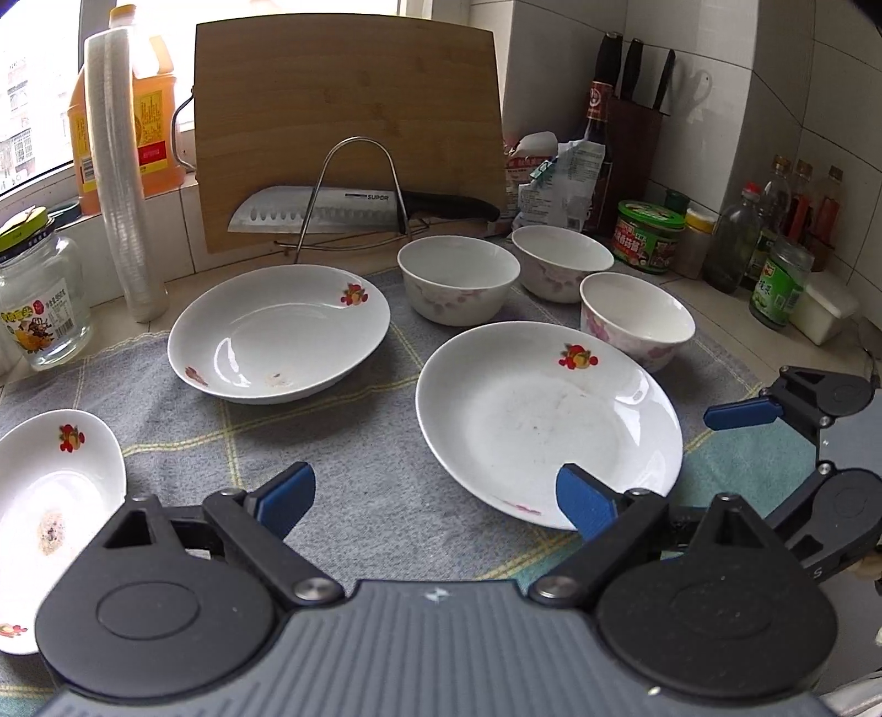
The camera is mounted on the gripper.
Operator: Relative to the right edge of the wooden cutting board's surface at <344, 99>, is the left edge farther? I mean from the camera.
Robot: No.
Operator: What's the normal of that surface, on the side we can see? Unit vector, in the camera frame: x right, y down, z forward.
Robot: x=0.50, y=0.30, z=-0.82
